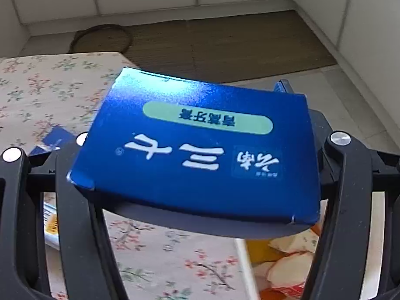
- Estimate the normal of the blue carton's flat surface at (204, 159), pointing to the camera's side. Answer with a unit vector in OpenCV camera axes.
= [0.05, -0.52, -0.85]
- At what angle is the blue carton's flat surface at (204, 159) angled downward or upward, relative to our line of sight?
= Up by 29°
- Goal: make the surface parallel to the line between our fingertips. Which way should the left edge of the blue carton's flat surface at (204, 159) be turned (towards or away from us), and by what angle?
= Turn it away from us by 5°
